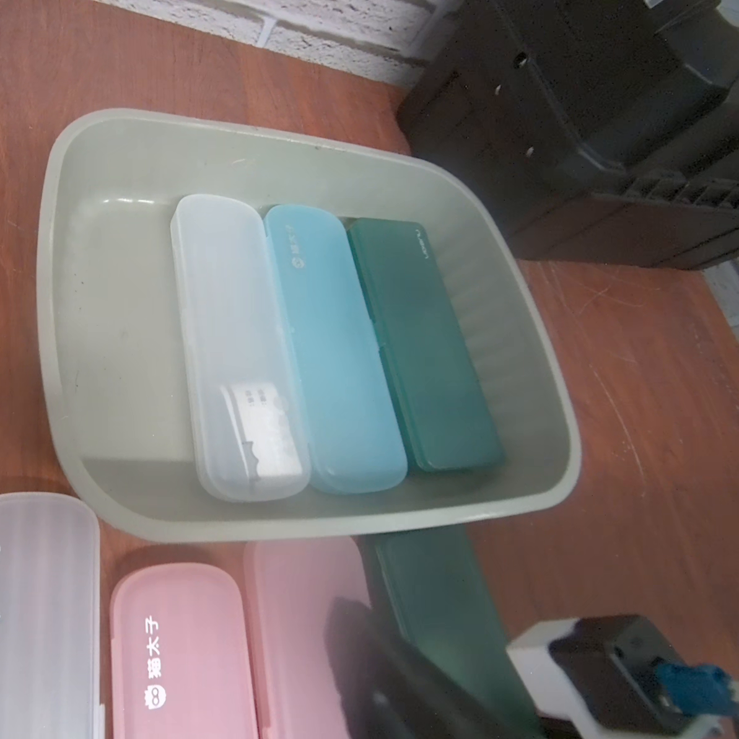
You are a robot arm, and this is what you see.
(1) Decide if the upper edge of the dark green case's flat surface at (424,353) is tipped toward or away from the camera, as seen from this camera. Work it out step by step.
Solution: Normal (right, down, forward): [0.58, -0.36, -0.73]
Result: away
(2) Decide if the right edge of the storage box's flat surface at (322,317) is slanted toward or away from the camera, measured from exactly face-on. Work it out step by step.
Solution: Normal (right, down, forward): [0.56, -0.35, -0.75]
Result: away
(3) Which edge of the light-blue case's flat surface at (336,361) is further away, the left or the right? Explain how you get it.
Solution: Normal (right, down, forward): [0.62, -0.35, -0.70]
Result: right
